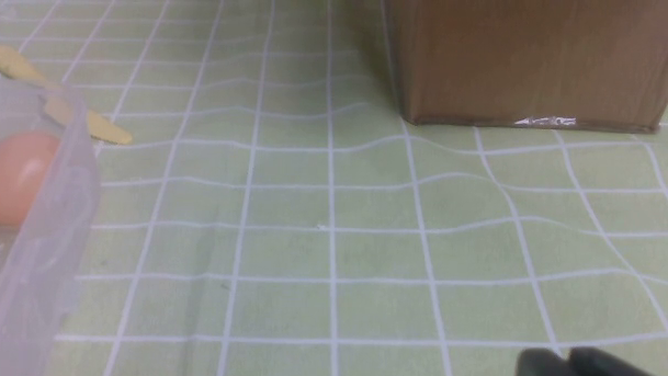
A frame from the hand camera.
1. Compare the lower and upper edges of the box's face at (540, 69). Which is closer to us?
the upper edge
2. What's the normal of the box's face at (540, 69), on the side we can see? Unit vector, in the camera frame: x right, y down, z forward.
x=-0.05, y=0.53, z=-0.84
